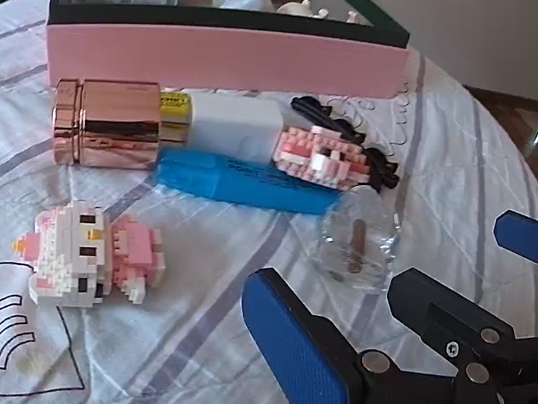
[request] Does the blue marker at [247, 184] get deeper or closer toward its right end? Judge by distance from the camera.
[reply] Deeper.
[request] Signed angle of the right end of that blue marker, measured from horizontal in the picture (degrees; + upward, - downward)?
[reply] -13
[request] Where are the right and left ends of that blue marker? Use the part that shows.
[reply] [336, 204] and [158, 163]
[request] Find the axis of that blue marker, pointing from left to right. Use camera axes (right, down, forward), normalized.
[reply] [0.93, 0.21, 0.30]
